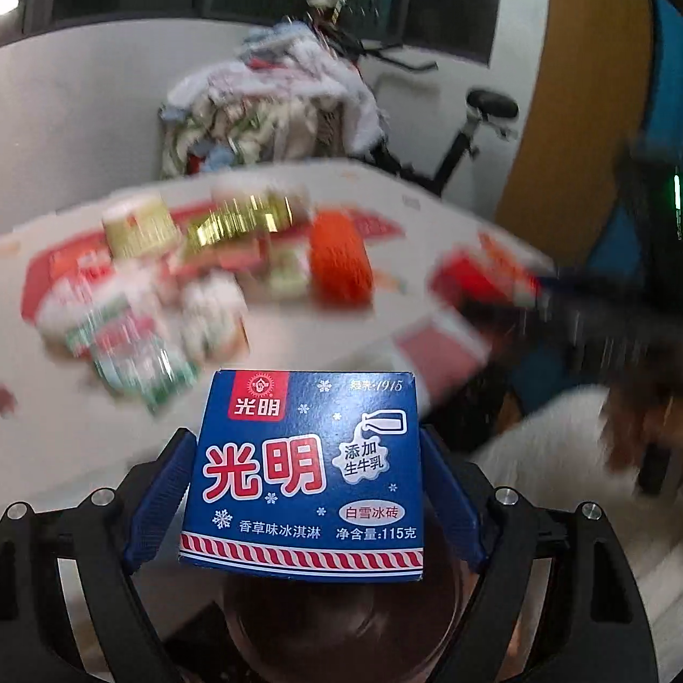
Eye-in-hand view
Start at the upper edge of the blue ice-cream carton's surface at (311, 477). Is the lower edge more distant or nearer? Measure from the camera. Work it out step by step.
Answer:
Normal (right, down, forward): x=0.00, y=-0.63, z=-0.77
Result: nearer
